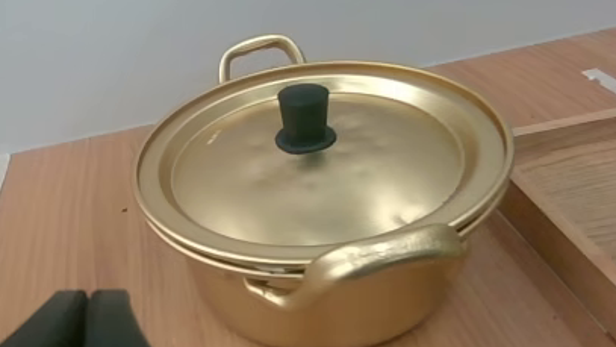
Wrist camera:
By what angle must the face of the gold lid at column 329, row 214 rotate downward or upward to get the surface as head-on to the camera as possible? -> Turn it downward by 51°.
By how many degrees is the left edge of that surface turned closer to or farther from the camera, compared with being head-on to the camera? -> Farther from the camera by 6°.
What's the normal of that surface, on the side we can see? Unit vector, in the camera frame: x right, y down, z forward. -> (-0.09, -0.82, -0.57)
